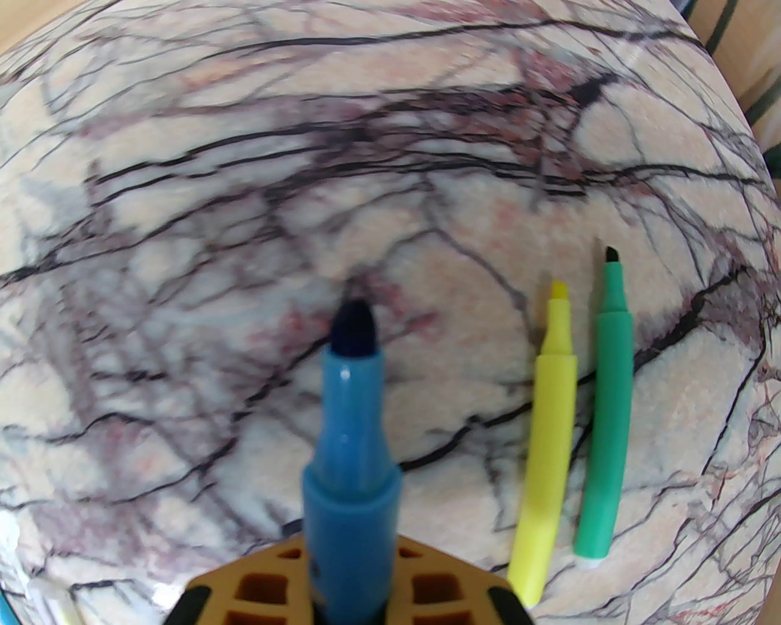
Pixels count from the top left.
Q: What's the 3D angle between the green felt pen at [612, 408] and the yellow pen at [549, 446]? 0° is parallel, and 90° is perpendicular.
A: 0 degrees
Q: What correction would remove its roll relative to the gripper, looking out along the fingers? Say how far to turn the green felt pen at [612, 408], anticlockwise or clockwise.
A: turn it 7 degrees anticlockwise
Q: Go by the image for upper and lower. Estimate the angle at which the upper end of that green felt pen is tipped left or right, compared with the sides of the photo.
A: 4 degrees right
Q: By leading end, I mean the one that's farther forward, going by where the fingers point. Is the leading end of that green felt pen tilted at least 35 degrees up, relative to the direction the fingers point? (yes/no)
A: yes
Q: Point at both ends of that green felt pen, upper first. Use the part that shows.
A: [608, 246] and [587, 566]
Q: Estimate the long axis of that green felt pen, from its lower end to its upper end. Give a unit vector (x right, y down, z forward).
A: [0.07, -0.98, 0.20]
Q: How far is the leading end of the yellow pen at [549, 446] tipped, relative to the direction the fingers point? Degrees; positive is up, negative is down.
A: 52
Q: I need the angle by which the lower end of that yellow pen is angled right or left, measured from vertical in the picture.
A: 6 degrees left
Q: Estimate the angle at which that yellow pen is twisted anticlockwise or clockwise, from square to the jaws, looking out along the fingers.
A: 7 degrees clockwise
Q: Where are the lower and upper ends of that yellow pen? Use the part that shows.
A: [518, 606] and [555, 280]
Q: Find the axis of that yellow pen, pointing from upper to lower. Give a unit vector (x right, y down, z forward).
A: [-0.07, 0.98, -0.20]
